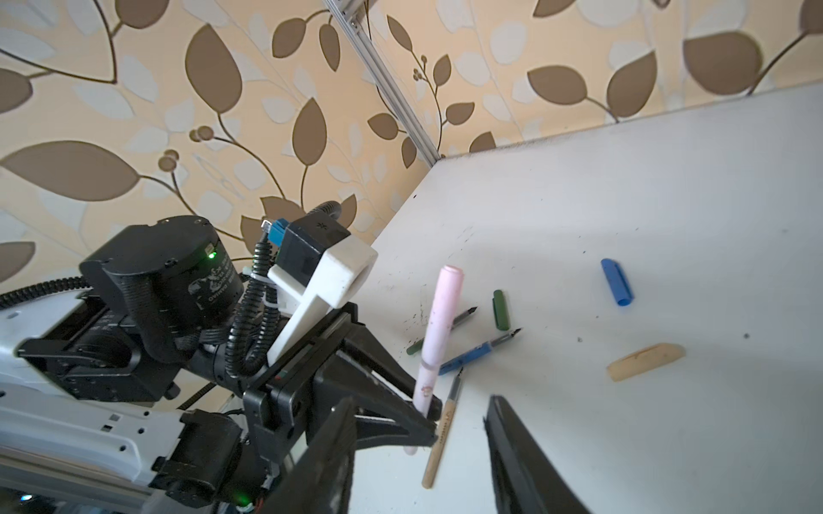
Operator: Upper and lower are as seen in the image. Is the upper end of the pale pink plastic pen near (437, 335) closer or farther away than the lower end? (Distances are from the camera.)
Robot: closer
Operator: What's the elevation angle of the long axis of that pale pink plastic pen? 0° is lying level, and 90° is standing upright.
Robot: 44 degrees
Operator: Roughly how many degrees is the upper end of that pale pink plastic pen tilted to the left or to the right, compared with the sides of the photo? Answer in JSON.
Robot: {"direction": "right", "degrees": 13}
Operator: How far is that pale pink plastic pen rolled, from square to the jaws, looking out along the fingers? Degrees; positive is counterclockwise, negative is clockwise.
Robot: -10
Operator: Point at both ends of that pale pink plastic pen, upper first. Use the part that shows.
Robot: (453, 266) and (419, 413)
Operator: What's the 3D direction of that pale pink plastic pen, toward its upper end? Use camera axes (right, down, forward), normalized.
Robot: x=0.16, y=-0.90, z=-0.40
